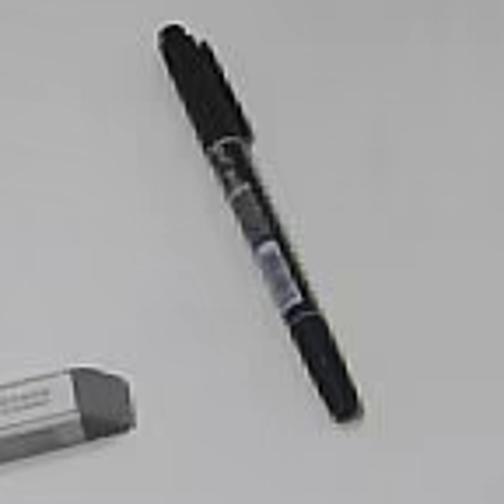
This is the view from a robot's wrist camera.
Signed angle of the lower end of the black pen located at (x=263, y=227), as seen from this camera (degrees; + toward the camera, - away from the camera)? 41
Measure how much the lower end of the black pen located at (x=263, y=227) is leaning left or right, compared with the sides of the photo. Right by 24°.
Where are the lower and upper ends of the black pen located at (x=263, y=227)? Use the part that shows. (x=348, y=423) and (x=174, y=25)
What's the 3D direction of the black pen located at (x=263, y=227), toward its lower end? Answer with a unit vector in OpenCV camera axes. [0.30, 0.71, -0.64]
